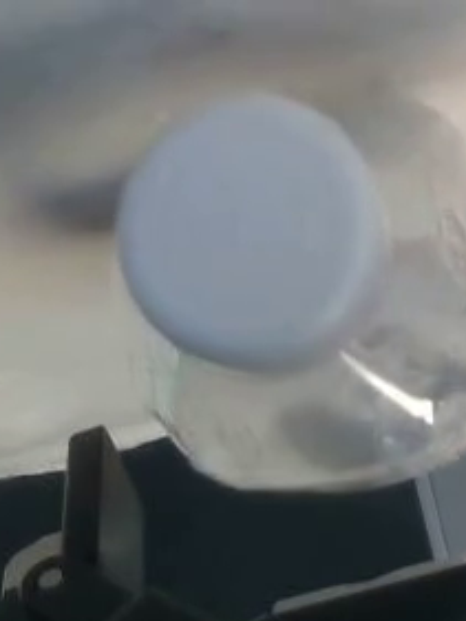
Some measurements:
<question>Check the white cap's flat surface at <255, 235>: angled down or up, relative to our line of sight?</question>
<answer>Up.</answer>
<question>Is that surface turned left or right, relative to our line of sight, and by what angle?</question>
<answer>5 degrees left.</answer>
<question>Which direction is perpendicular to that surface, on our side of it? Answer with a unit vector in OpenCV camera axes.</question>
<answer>(-0.11, -0.12, -0.99)</answer>
